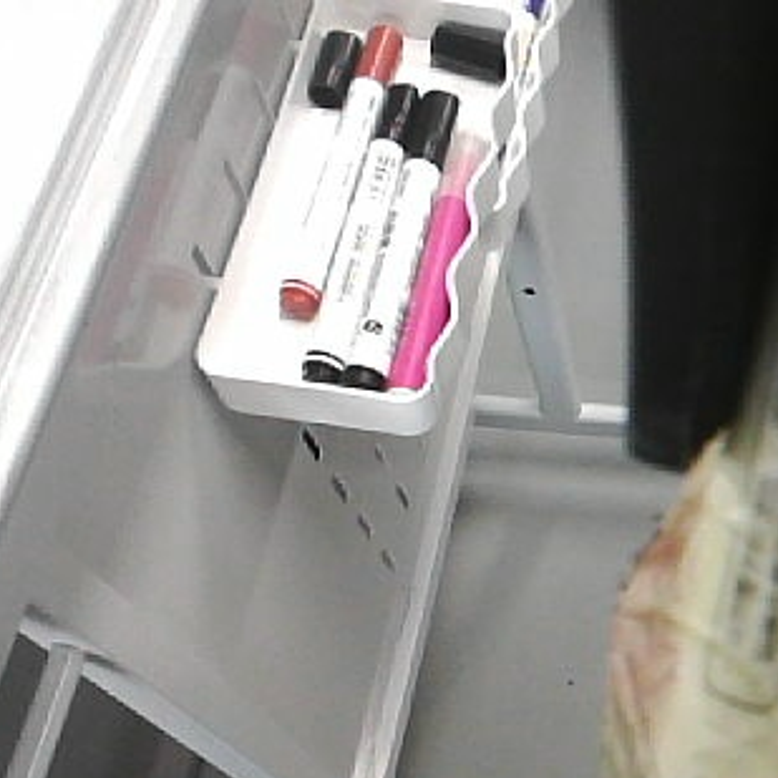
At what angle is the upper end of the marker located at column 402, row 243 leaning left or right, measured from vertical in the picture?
14° right
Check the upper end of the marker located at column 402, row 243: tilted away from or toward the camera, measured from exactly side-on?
Away from the camera
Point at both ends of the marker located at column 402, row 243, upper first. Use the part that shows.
column 441, row 90 and column 365, row 389
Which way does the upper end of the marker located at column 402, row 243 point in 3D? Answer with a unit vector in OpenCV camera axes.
x=0.22, y=-0.83, z=0.52
